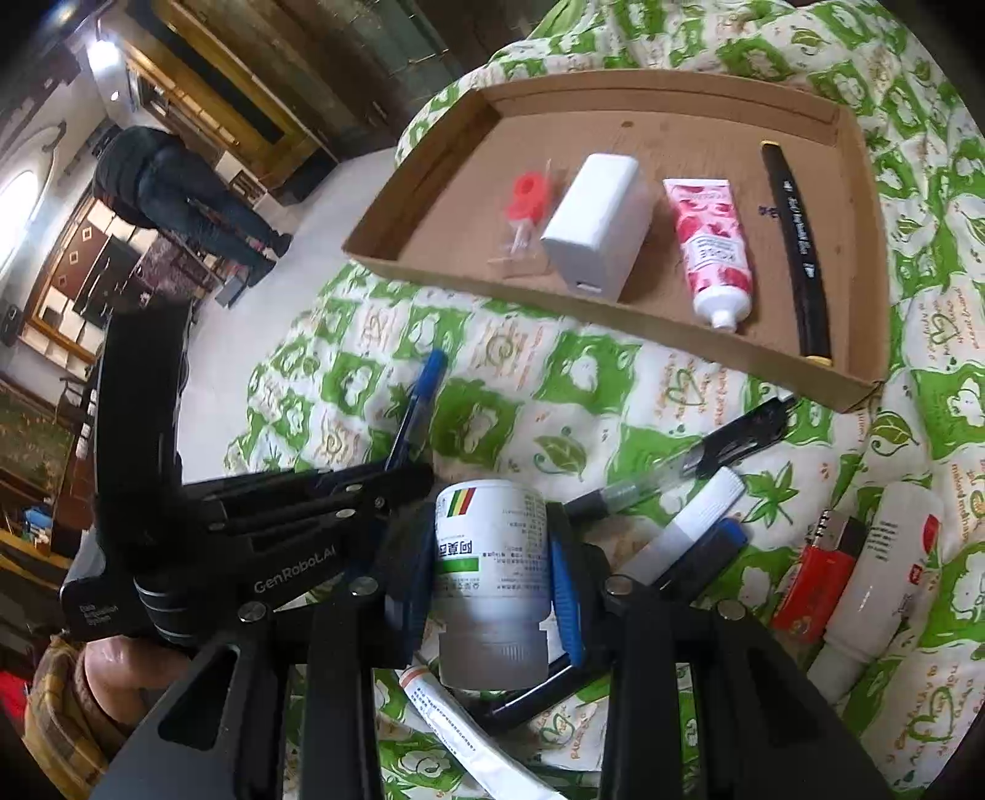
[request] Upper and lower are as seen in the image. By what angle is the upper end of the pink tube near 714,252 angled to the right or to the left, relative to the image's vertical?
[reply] To the left by 10°.
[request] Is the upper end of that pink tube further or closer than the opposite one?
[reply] Further.
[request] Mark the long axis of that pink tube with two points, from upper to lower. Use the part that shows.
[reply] 697,174 and 724,332
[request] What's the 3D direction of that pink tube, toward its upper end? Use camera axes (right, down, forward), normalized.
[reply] x=0.25, y=-0.90, z=0.37
